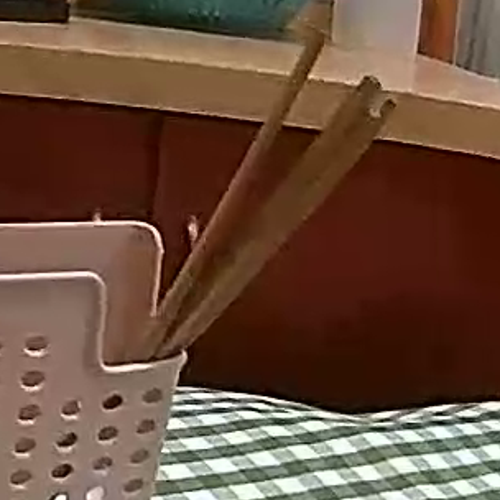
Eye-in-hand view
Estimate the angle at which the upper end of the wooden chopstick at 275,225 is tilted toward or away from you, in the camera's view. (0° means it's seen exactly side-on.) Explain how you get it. Ends: upper 384,87; lower 161,360
Axis, lower to upper (right, down, forward): [0.61, -0.71, -0.35]
Result: 19° toward me
